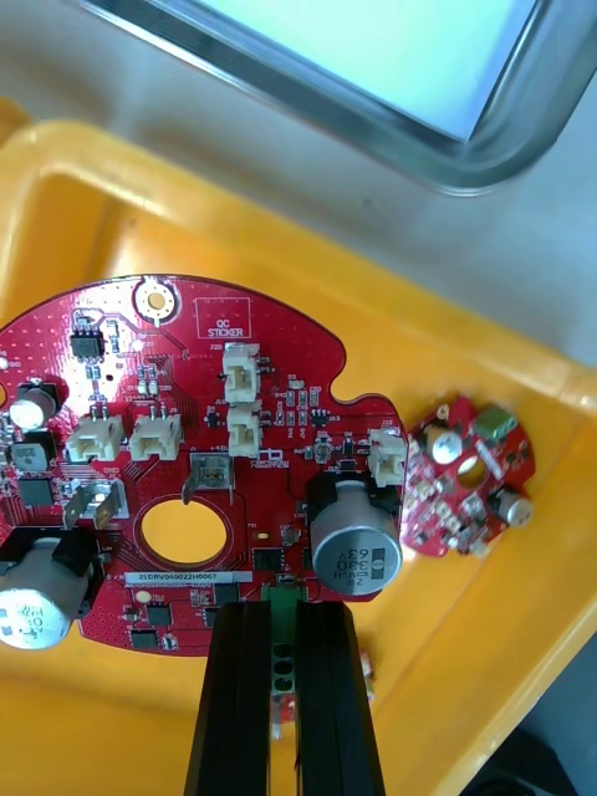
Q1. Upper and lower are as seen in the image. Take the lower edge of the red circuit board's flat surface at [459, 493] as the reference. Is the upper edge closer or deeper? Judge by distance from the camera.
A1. Closer

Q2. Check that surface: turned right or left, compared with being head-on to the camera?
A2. Right

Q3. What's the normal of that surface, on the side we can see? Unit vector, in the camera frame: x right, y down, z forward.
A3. [0.27, 0.25, -0.93]

